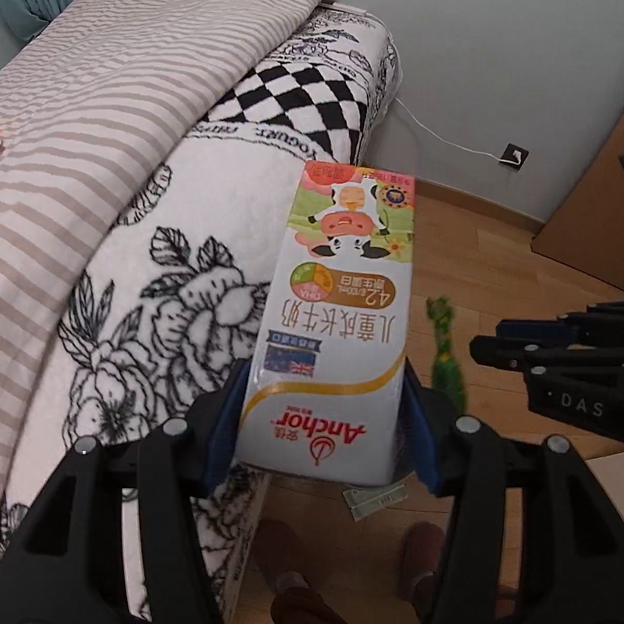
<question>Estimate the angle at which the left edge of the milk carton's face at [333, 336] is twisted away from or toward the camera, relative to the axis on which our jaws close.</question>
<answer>0 degrees</answer>
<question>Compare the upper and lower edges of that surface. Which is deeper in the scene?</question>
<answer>Upper</answer>
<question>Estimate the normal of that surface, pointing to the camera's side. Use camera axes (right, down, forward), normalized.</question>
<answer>[-0.02, -0.33, -0.94]</answer>
